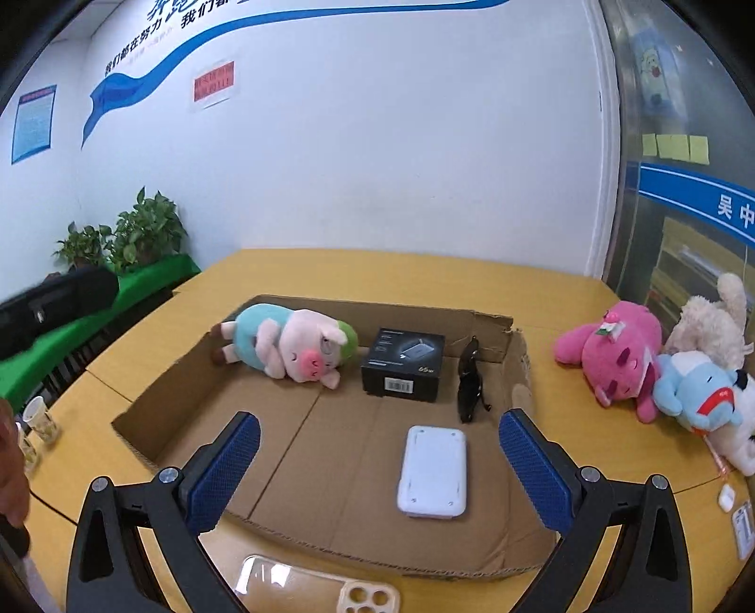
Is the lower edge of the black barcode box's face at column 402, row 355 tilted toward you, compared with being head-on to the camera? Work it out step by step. Normal (right, down, forward): (-0.02, -0.88, -0.47)
Result: Yes
